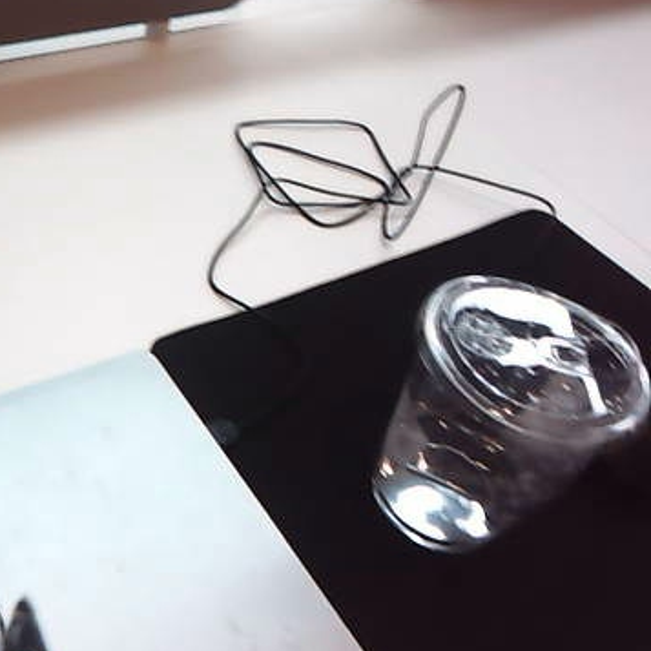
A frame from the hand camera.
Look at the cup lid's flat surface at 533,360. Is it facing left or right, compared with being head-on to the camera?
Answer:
Right
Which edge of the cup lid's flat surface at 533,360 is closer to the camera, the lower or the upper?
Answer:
Lower
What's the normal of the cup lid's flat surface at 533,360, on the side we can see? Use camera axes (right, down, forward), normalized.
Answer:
[0.28, -0.58, -0.77]
